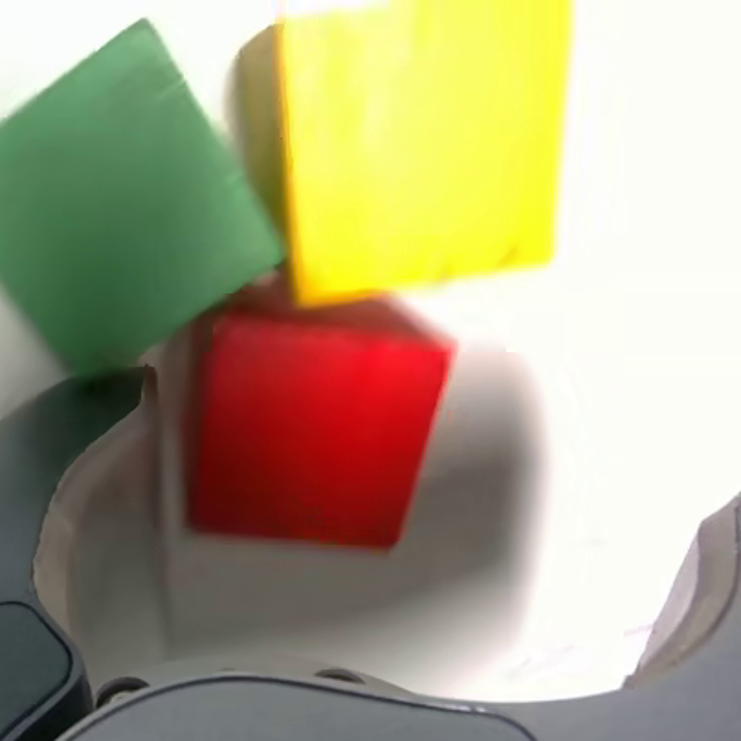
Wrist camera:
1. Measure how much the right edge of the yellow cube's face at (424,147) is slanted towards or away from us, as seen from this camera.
21° away from us
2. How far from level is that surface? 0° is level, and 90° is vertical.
2°
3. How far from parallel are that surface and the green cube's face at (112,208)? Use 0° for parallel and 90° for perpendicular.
0°
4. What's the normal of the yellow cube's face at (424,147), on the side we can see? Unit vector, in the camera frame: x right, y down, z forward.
(0.30, 0.29, -0.91)
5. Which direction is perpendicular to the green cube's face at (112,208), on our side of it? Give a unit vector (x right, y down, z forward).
(0.30, 0.29, -0.91)
